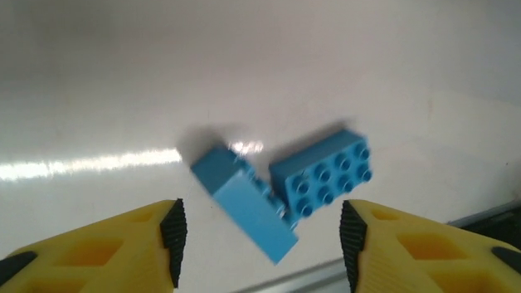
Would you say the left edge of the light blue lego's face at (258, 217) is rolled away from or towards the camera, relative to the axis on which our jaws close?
towards
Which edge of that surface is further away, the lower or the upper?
lower
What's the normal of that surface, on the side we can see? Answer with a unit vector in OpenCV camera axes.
[0.40, 0.40, -0.82]
